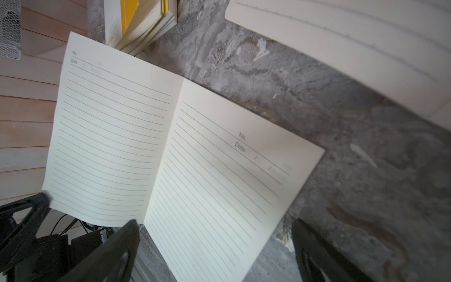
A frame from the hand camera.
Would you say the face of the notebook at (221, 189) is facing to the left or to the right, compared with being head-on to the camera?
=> To the left
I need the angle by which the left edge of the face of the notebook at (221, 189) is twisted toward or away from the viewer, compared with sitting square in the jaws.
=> 40° away from the viewer
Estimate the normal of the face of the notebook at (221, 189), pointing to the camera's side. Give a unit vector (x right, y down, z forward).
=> [-0.61, 0.04, -0.79]
